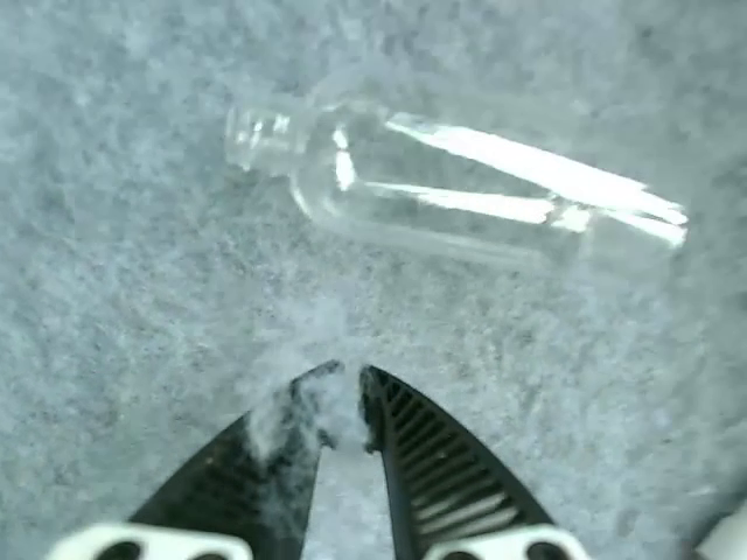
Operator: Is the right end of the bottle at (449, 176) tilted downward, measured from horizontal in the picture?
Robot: Yes.
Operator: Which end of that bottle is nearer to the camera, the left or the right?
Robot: Left.
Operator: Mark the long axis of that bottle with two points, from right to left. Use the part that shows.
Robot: (687, 230) and (226, 125)
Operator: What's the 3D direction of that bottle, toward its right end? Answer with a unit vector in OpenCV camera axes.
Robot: x=0.97, y=0.18, z=0.17
